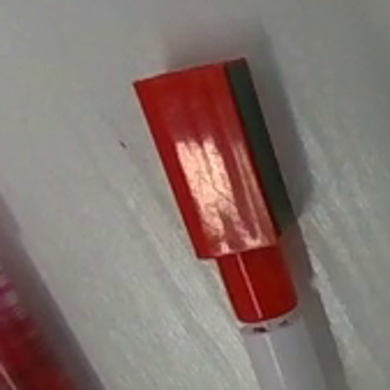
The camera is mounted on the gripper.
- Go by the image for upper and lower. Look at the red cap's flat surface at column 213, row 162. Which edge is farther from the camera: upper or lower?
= lower
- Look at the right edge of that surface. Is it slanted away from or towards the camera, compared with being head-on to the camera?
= towards
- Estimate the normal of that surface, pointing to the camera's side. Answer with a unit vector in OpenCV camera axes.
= (-0.29, 0.20, -0.94)
